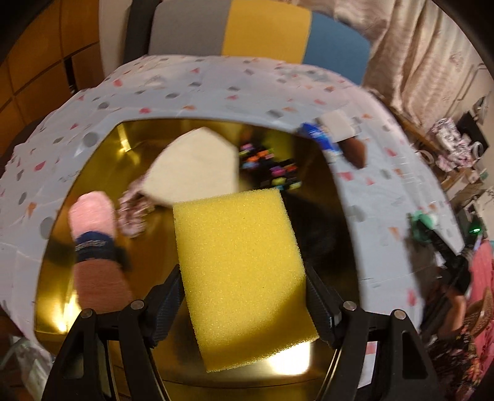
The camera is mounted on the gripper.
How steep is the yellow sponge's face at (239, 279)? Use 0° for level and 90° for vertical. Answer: 8 degrees.
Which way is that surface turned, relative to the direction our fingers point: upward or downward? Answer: Upward.
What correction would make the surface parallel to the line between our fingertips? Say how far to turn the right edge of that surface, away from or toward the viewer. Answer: Turn it 7 degrees toward the viewer.
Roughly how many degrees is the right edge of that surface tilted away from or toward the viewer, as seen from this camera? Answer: 7 degrees away from the viewer.
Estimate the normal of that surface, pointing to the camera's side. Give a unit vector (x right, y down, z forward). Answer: (0.16, -0.45, -0.88)
